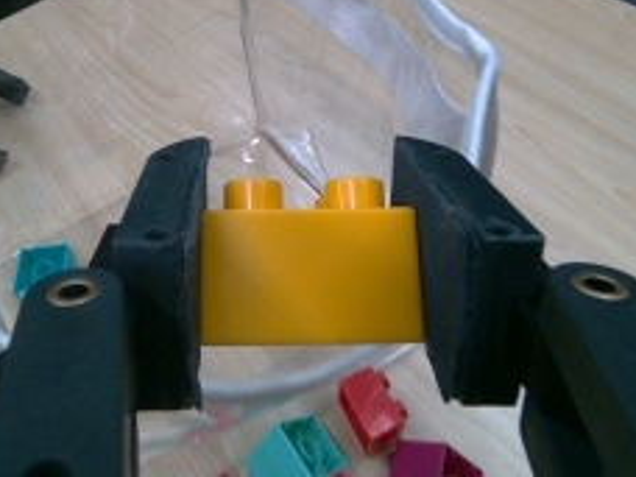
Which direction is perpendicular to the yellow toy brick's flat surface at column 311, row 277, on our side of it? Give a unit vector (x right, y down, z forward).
[0.12, -0.03, -0.99]
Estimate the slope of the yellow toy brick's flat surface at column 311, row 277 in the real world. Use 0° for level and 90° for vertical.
32°
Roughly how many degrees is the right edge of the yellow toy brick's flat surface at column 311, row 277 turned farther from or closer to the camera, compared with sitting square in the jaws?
0°
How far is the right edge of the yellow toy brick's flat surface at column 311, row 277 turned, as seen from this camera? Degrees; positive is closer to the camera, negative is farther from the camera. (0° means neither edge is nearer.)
-6
